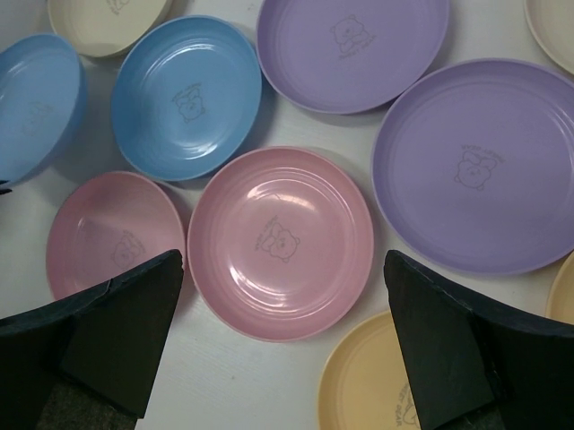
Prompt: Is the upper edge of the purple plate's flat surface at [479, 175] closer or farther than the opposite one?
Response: Farther.

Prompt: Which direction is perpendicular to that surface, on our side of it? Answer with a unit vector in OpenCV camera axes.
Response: x=-0.28, y=-0.07, z=-0.96

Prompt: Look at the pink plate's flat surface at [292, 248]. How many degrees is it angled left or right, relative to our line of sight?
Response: 16 degrees left.

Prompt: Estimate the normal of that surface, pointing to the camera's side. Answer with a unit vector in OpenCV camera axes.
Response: x=-0.29, y=-0.09, z=-0.95

